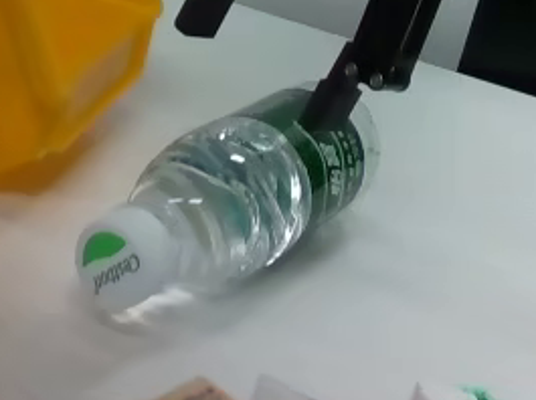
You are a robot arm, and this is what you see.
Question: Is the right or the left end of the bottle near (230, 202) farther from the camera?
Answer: The right end

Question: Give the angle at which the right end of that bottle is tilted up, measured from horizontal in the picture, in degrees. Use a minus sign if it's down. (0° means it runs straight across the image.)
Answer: 28

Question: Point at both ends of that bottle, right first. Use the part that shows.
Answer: (376, 125) and (81, 282)

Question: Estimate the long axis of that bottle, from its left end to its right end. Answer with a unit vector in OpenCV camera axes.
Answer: (0.59, -0.32, 0.74)

